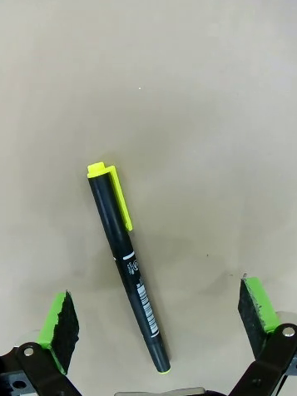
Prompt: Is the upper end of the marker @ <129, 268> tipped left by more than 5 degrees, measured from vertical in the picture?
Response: yes

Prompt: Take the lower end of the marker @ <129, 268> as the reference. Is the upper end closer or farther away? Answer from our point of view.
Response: closer

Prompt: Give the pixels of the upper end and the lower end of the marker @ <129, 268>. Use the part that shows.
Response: <98, 163> and <163, 373>

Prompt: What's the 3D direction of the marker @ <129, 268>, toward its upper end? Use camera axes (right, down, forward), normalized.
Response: (-0.25, -0.95, -0.21)

